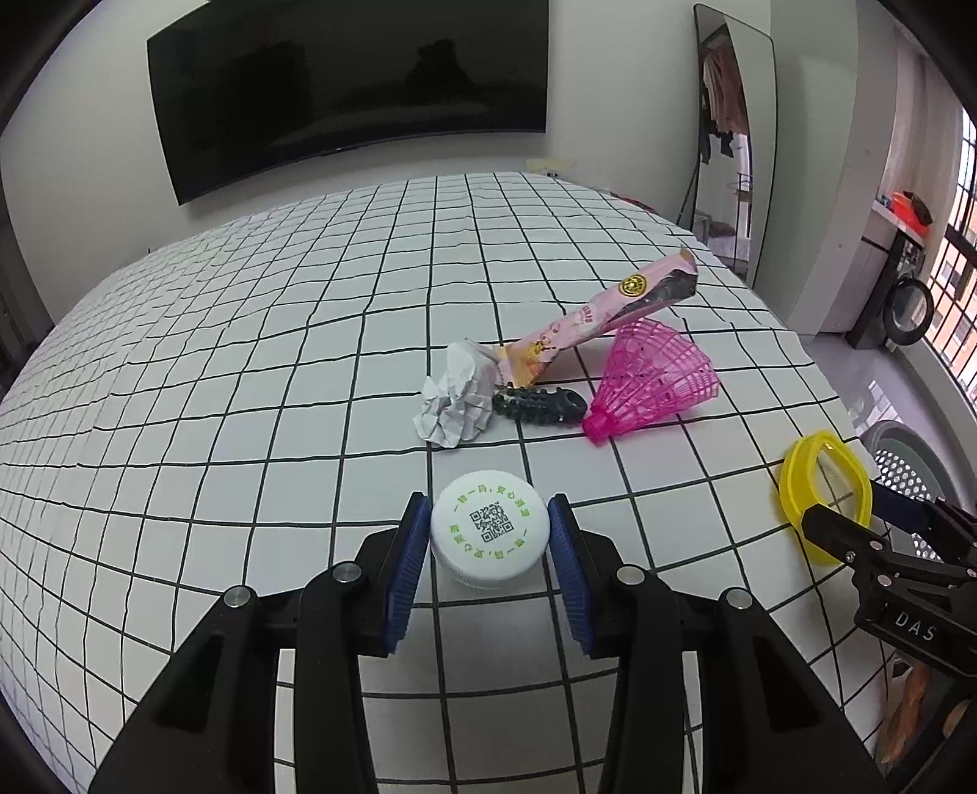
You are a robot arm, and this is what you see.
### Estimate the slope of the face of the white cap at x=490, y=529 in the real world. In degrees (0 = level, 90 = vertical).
10 degrees.

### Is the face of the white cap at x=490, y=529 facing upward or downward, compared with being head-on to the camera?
Up.

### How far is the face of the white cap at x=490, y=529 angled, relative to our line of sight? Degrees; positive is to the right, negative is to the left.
3

